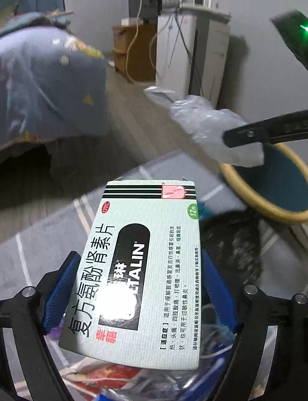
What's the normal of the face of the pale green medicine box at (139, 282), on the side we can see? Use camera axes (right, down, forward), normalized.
(-0.06, -0.69, -0.72)
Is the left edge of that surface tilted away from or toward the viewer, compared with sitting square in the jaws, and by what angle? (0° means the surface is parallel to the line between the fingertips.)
7° away from the viewer
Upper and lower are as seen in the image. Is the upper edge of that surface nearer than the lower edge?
no
